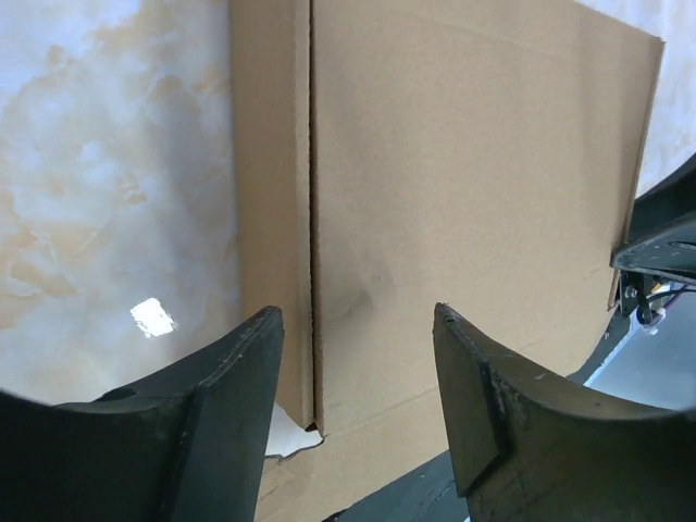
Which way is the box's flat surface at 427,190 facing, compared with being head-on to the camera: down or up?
Down

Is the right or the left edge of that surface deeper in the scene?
The right edge

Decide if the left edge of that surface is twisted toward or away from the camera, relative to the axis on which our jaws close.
Toward the camera

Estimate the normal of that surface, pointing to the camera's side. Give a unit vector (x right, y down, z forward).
(0.56, 0.22, -0.80)

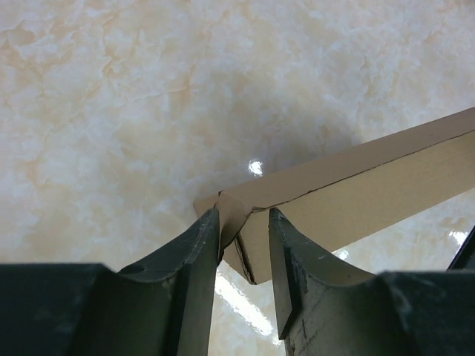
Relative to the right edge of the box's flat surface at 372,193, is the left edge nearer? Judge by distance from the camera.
Yes

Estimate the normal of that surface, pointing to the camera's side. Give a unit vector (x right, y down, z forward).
(0.33, 0.21, -0.92)

